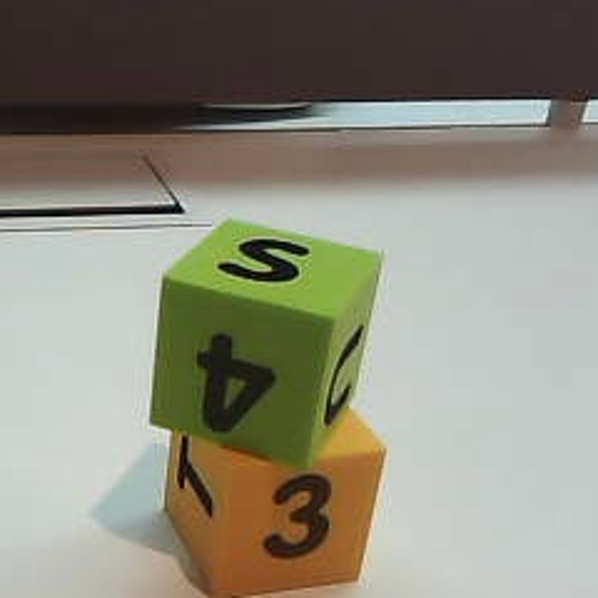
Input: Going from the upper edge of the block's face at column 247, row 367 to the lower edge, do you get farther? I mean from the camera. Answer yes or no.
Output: Yes.
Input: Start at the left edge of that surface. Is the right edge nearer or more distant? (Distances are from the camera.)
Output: Nearer.
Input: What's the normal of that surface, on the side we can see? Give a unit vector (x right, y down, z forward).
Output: x=-0.28, y=0.37, z=-0.88
